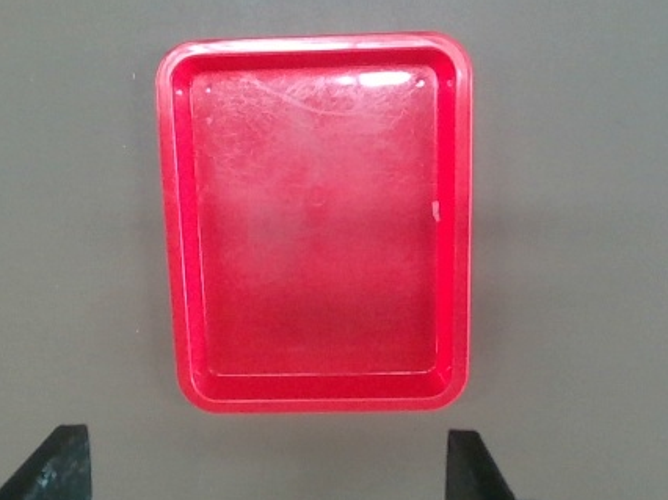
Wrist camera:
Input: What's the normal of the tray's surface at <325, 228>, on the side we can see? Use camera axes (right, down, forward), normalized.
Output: (0.00, 0.21, -0.98)
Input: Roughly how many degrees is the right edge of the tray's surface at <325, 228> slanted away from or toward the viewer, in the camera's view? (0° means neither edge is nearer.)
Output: 1° toward
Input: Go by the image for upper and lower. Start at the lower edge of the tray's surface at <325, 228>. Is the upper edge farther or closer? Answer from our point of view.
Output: closer
